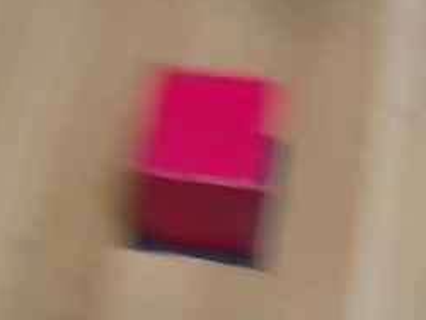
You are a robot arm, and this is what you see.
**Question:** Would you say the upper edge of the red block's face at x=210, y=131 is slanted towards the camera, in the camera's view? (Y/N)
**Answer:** N

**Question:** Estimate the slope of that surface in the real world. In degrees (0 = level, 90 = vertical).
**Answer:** 4 degrees

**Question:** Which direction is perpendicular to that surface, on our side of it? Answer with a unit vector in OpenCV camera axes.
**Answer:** [0.01, -0.56, -0.83]

